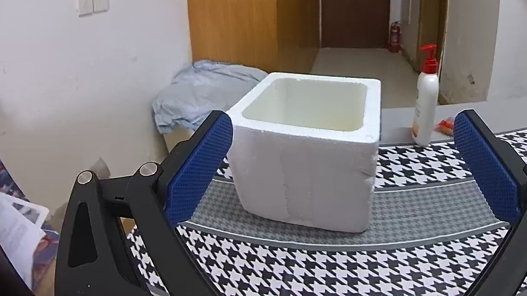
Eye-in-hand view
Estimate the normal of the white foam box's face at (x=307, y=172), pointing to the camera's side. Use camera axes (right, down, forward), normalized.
(-0.38, 0.57, -0.72)
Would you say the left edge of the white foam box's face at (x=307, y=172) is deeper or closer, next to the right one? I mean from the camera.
deeper
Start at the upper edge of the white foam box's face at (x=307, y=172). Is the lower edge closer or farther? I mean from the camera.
farther
